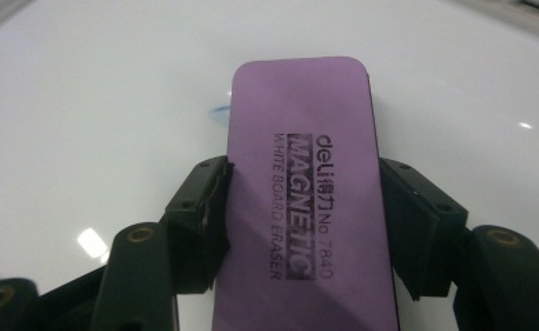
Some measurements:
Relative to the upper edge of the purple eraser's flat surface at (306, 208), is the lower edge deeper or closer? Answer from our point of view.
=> closer
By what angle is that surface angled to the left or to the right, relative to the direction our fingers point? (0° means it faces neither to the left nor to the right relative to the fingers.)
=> left by 9 degrees
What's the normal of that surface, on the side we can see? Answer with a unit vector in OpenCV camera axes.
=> (-0.13, -0.31, -0.94)
